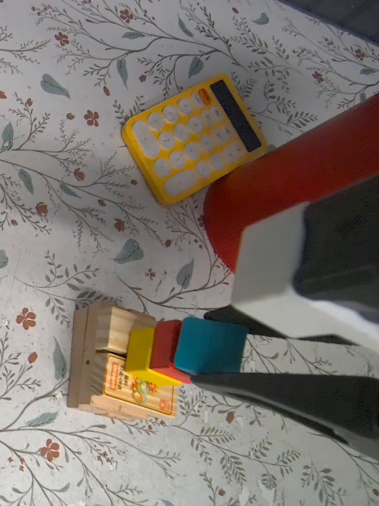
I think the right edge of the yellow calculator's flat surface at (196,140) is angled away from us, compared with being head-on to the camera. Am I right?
yes

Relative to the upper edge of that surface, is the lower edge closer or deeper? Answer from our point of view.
closer

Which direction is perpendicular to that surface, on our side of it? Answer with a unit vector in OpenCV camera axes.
(0.71, -0.29, -0.65)

